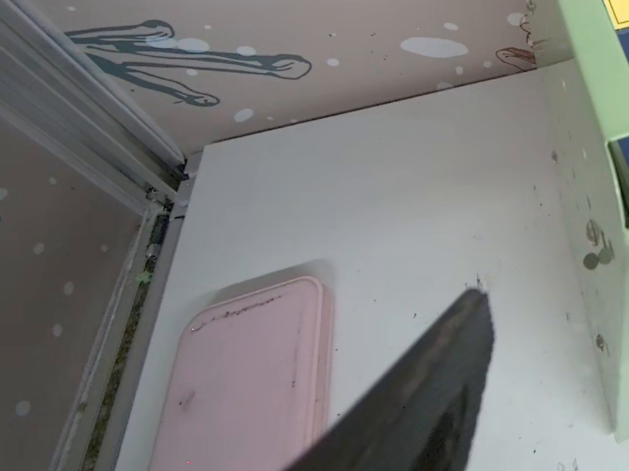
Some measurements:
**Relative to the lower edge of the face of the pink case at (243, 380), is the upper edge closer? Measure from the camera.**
No

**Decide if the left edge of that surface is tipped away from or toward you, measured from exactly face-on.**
Away

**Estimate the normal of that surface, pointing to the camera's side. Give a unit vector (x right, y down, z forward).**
[-0.37, -0.45, -0.81]

